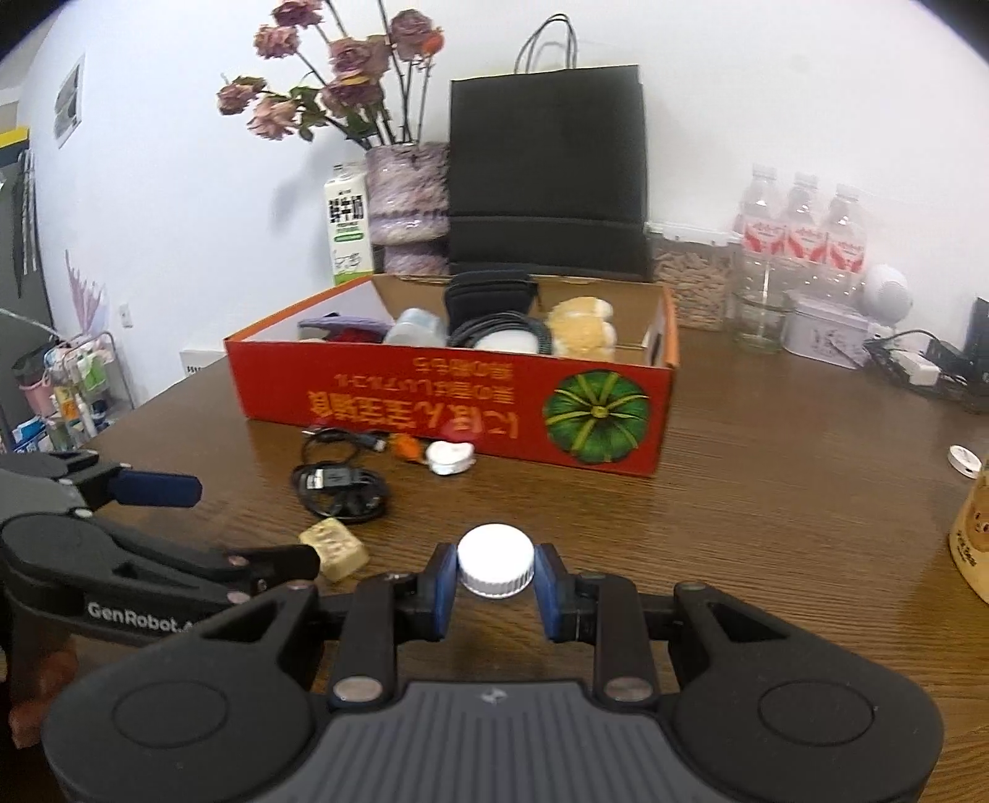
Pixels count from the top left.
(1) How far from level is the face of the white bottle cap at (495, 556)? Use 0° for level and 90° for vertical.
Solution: 6 degrees
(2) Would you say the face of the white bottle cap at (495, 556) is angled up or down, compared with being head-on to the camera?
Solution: up
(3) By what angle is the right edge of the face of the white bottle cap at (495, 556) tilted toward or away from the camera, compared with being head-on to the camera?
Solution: away from the camera by 1 degree
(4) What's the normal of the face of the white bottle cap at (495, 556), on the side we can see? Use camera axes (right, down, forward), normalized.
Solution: [0.01, -0.85, -0.52]
